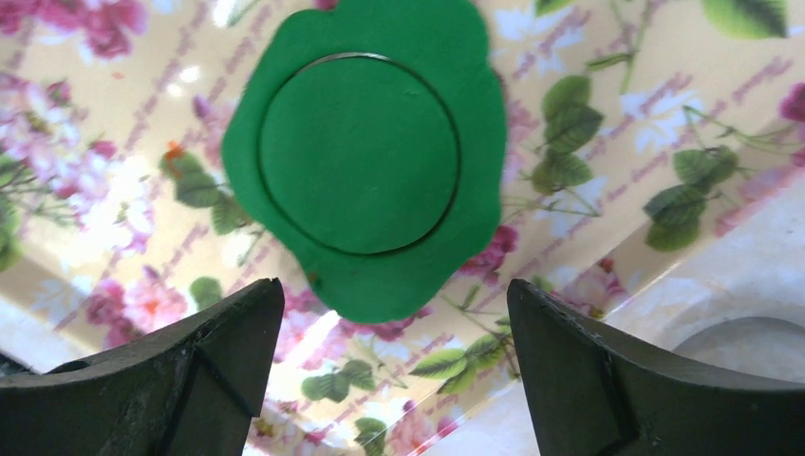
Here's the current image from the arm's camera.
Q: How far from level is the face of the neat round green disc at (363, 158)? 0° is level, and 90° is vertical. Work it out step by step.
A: Normal (right, down, forward): [-0.08, 0.42, -0.91]
Up: [-0.08, 0.42, -0.90]
Result: 0 deg
